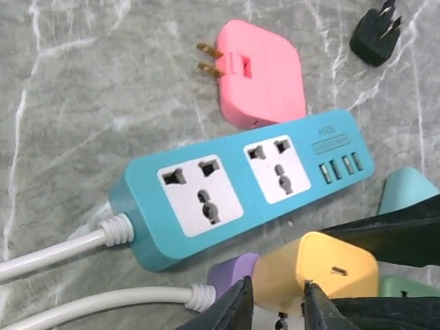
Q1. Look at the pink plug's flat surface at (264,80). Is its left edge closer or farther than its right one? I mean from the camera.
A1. closer

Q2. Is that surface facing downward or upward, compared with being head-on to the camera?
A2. up

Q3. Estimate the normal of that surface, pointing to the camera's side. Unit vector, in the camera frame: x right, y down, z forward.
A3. (0.41, -0.36, -0.83)

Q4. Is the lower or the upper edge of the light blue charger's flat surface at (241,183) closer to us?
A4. lower

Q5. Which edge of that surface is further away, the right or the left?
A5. right

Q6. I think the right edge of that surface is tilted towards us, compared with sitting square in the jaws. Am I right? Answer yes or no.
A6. no

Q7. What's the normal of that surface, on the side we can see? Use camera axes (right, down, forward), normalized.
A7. (0.43, -0.37, -0.83)

